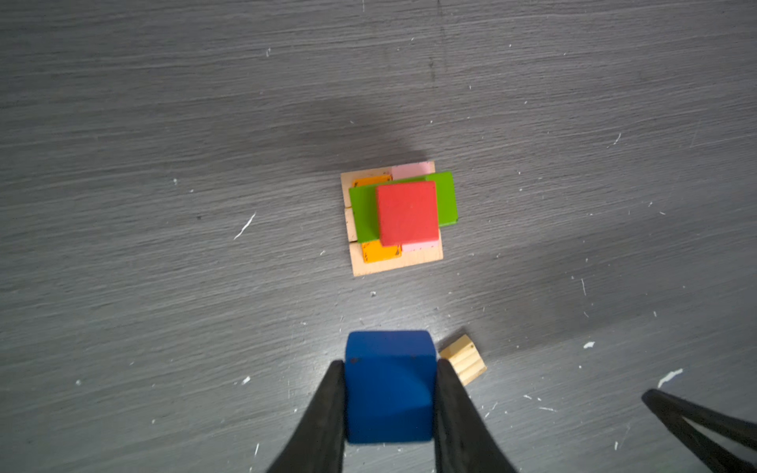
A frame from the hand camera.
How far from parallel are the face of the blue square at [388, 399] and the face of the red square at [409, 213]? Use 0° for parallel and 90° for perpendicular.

9 deg

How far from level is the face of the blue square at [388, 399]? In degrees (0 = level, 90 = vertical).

10 deg

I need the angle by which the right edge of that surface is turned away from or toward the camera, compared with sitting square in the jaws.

0 deg

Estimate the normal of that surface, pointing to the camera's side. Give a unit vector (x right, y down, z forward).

[-0.03, 0.03, -1.00]

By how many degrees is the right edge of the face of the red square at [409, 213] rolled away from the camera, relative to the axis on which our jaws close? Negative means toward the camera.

8

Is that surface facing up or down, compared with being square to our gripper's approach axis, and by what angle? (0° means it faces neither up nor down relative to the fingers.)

Up by 23 deg

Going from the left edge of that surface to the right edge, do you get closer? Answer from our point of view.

No

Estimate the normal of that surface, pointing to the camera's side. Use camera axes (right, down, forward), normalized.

[0.11, 0.10, -0.99]

